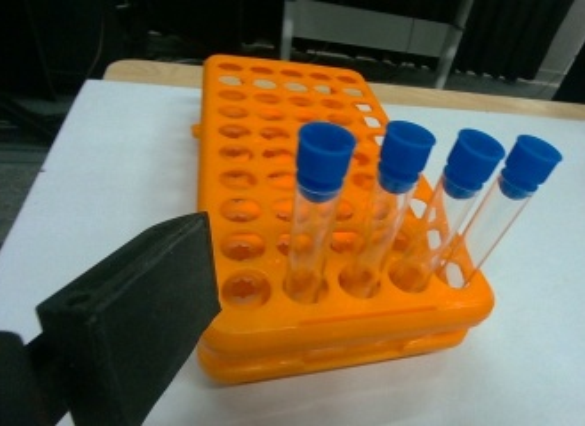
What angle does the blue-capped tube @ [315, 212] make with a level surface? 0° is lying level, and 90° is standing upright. 89 degrees
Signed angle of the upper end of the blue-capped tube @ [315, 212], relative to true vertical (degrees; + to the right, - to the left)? 0
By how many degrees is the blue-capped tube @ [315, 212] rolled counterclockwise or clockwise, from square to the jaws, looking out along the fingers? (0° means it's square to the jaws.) 14 degrees clockwise
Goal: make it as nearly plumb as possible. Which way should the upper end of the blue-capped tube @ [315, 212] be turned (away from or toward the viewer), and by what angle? Turn it 1 degree away from the viewer
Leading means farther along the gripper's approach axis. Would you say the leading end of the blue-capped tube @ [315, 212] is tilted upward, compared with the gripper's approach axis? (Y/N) N
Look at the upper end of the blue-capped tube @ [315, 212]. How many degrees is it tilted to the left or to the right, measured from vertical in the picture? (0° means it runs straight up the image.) 10 degrees to the right
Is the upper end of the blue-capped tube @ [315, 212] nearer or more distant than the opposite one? Nearer
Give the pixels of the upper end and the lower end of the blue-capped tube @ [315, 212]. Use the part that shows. [330, 123] and [299, 302]
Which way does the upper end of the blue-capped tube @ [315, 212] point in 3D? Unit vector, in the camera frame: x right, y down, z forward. [0.09, -0.73, -0.68]
